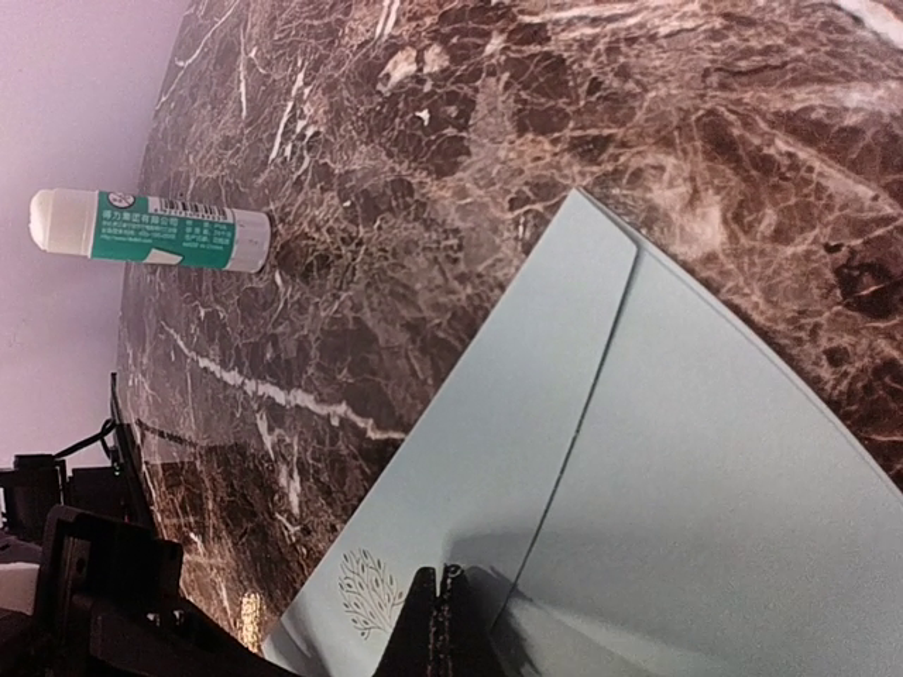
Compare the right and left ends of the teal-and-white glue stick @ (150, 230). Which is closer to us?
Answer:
Left
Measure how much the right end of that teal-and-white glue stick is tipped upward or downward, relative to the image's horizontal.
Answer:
Down by 6 deg
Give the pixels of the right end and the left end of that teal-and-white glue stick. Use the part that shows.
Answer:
(270, 245) and (29, 219)
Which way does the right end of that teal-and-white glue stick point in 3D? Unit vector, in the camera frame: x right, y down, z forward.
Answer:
x=0.70, y=0.03, z=0.71
